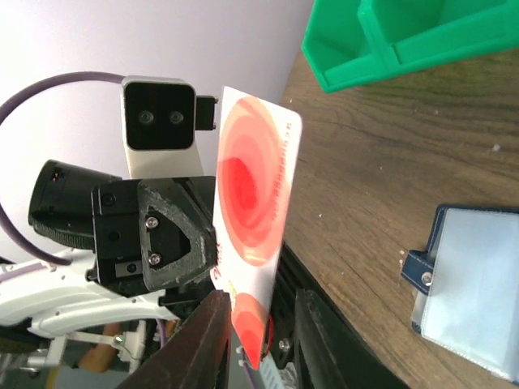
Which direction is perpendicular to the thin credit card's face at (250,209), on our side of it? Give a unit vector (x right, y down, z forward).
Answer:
[-0.90, 0.07, -0.43]
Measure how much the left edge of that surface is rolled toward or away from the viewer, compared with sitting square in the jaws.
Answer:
Away by 63 degrees
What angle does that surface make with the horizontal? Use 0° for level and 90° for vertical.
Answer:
18 degrees
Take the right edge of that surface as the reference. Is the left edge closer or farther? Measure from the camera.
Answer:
Farther
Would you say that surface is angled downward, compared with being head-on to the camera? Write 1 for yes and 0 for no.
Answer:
1
